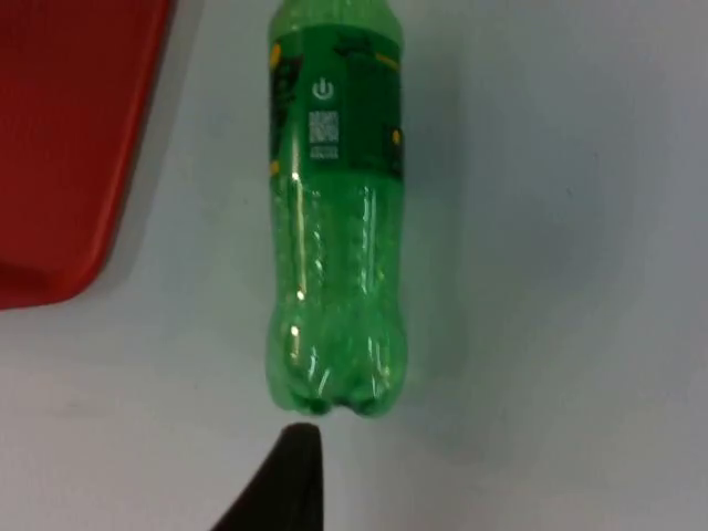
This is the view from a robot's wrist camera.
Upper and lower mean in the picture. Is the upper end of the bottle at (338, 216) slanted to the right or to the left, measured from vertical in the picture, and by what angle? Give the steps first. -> Ends: upper (341, 0); lower (335, 416)
Result: 1° to the right
